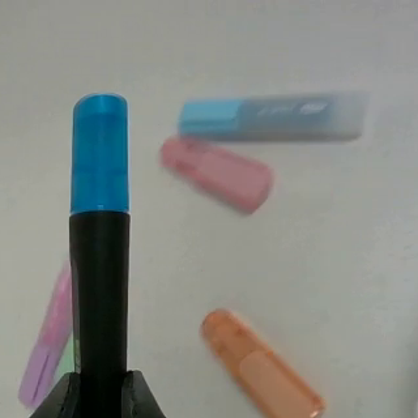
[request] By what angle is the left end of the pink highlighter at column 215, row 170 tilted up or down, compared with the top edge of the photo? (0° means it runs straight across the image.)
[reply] 26° up
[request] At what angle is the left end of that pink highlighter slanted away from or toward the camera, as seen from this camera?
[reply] 35° away from the camera
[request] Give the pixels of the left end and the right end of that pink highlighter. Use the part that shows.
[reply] column 163, row 144 and column 267, row 196
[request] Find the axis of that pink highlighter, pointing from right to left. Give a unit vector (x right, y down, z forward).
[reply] [-0.73, -0.41, 0.55]
